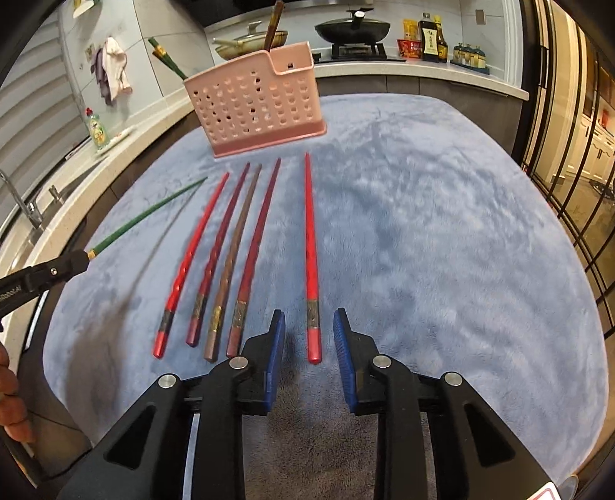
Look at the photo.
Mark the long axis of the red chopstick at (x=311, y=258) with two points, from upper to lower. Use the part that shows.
(x=307, y=153) and (x=315, y=364)
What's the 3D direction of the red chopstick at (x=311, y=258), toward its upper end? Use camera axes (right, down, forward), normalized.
[-0.02, -0.76, 0.65]
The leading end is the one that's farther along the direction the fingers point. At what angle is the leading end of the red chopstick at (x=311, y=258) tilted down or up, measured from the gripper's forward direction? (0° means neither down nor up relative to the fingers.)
Up by 36°.
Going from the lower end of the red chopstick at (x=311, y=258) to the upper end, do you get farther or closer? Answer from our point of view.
Farther.
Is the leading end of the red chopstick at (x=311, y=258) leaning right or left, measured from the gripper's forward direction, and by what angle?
Left by 2°.
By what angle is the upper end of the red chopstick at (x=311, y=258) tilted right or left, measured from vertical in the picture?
Left by 2°.
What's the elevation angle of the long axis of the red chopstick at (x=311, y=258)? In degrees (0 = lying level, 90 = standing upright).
0°.
